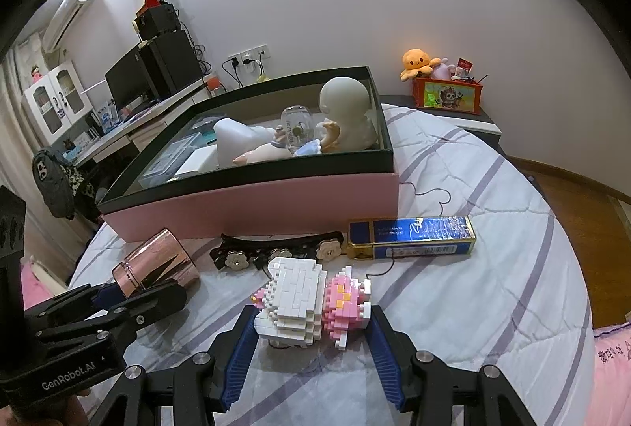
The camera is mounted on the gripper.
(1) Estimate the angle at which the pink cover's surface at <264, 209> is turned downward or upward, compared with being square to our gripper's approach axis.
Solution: 39 deg down
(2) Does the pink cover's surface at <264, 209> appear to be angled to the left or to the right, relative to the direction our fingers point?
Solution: left
